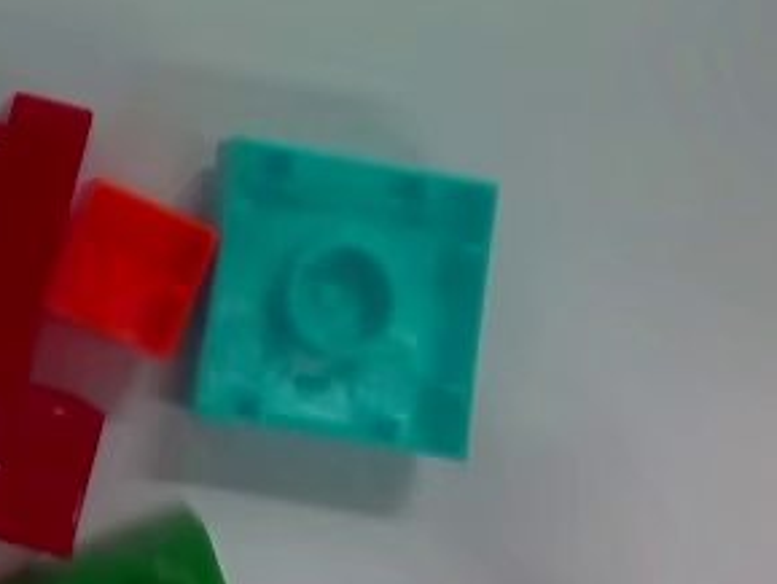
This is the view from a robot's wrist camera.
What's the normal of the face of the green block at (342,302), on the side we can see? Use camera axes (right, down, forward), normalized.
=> (0.29, 0.04, -0.96)
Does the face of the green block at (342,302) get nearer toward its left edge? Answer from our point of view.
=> Yes
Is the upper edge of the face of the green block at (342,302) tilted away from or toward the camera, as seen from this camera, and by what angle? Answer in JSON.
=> {"direction": "toward", "degrees": 3}
